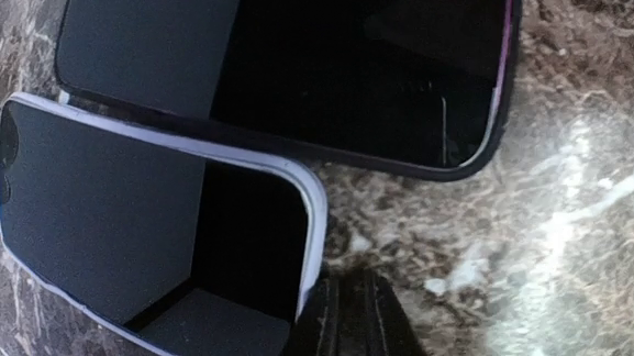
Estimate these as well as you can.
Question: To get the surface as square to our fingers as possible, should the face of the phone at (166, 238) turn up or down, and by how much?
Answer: turn it down by 28 degrees

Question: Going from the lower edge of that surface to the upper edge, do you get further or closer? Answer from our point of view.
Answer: closer

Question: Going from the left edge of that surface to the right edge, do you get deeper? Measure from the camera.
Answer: no

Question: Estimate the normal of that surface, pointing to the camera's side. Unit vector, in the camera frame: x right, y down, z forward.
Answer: (-0.21, 0.15, -0.96)

